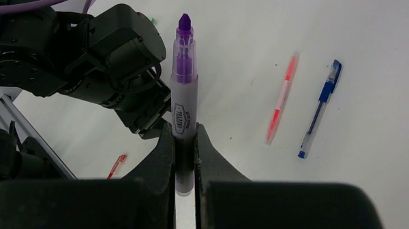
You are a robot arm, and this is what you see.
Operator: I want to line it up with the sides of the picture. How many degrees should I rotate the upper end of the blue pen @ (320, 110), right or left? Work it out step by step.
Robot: Ends: upper (339, 60); lower (301, 158)
Result: turn it 22° left
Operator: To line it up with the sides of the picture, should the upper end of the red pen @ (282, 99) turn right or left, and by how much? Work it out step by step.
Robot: Ends: upper (296, 53); lower (267, 144)
Result: turn it 17° left
